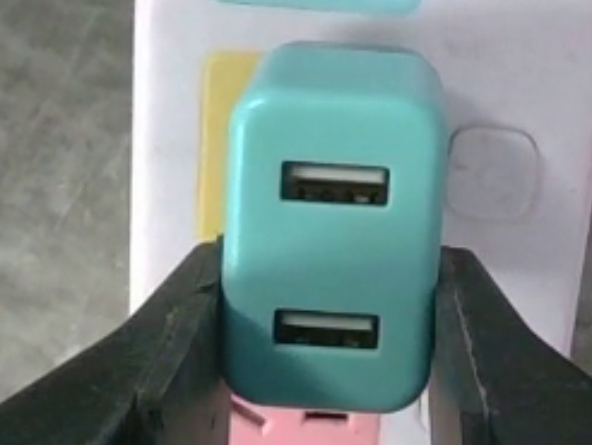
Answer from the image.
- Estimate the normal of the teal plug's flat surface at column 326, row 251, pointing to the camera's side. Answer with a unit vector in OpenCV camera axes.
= [-0.10, 0.24, -0.97]
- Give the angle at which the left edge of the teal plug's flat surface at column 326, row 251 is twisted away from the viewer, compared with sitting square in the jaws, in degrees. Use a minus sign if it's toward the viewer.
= 1
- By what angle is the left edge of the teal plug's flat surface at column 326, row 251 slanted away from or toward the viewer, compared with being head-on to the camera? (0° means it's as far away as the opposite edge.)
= Away from the viewer by 4 degrees.
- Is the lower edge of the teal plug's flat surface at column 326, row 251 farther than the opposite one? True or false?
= True.
